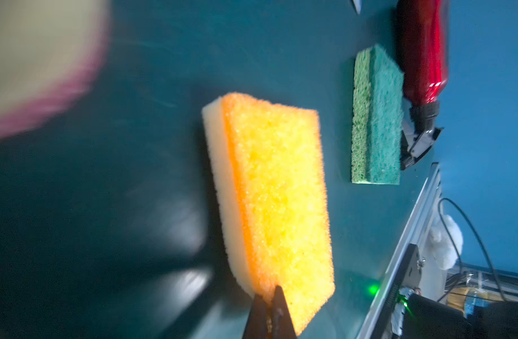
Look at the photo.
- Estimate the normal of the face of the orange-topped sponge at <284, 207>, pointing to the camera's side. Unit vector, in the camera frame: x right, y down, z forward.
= (0.59, -0.11, -0.80)
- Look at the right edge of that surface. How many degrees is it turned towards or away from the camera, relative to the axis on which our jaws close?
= away by 38 degrees
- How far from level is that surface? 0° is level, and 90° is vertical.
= 4 degrees
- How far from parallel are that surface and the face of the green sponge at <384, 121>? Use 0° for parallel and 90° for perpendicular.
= 5 degrees
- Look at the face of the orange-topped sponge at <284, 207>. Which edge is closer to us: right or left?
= left
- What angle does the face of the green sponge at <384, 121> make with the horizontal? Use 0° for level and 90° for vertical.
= 1 degree
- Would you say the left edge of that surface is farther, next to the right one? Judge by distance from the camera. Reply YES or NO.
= NO
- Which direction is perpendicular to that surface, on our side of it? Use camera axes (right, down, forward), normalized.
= (0.57, -0.03, -0.82)
